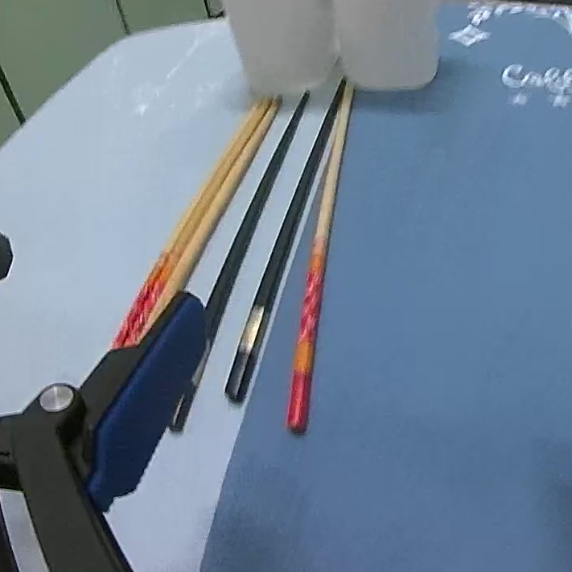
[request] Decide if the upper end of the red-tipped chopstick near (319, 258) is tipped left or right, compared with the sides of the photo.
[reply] Right.
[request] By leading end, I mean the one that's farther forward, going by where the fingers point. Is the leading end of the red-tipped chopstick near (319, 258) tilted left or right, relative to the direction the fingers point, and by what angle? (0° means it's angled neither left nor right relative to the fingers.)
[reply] 1 degree right.
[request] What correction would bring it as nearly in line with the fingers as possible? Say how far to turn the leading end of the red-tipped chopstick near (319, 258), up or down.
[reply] Turn it 23 degrees down.
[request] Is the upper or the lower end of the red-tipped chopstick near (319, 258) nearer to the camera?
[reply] The lower end.
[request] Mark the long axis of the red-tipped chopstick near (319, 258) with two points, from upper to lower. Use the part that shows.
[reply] (349, 82) and (294, 433)
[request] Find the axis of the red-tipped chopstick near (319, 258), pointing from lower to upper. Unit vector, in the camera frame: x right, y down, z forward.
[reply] (0.17, -0.78, 0.60)
